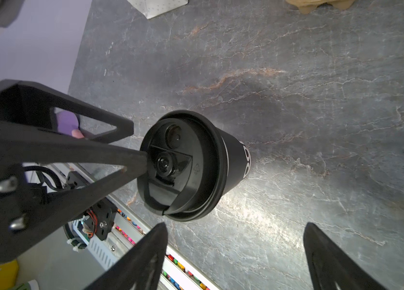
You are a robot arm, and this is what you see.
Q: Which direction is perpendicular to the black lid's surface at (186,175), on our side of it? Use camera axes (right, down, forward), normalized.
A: x=-0.53, y=-0.04, z=-0.85
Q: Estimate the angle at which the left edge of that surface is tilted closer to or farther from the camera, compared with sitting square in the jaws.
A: 21° farther from the camera
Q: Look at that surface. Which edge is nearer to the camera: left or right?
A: the right edge
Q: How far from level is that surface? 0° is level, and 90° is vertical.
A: 4°
